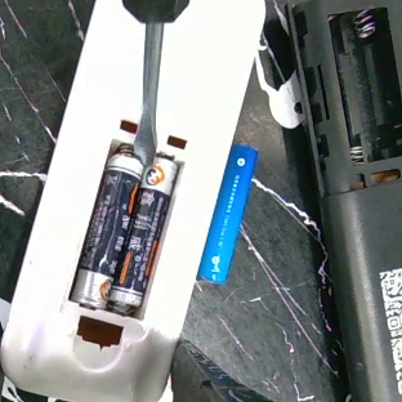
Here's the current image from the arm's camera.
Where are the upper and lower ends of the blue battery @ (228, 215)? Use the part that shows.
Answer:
(246, 145) and (210, 281)
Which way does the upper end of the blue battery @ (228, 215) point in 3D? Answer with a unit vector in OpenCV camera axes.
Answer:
(0.24, -0.95, 0.19)
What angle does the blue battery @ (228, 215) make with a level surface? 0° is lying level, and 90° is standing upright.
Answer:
1°
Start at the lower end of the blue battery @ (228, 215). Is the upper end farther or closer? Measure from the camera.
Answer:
Farther
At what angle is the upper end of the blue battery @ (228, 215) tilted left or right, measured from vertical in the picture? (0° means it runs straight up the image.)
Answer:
15° right
